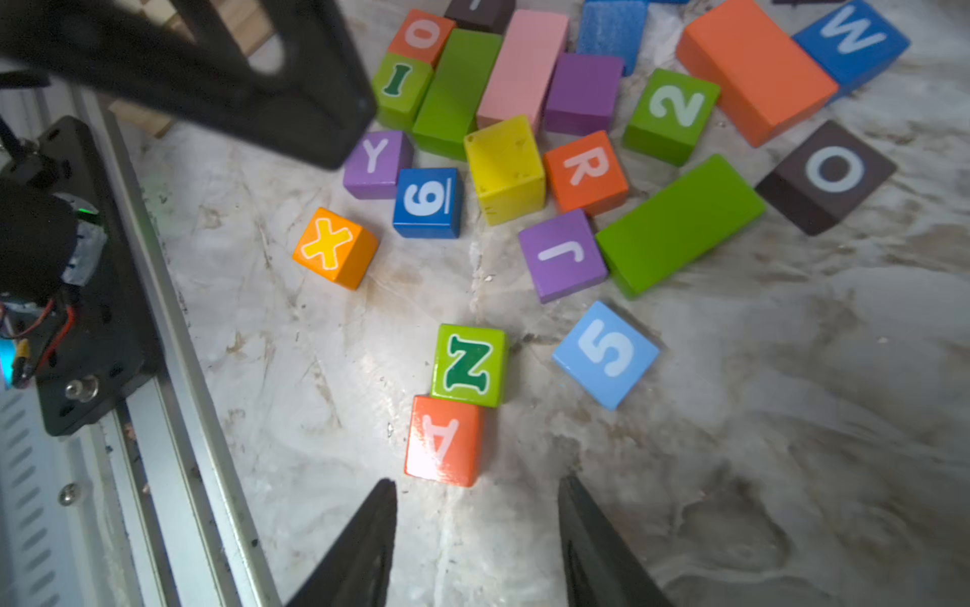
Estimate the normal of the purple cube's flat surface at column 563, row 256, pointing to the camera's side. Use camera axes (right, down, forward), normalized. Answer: (-0.18, -0.20, -0.96)
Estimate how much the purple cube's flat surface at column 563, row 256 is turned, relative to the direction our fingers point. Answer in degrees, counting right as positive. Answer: -14
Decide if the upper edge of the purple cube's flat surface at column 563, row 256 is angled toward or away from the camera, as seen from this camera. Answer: away
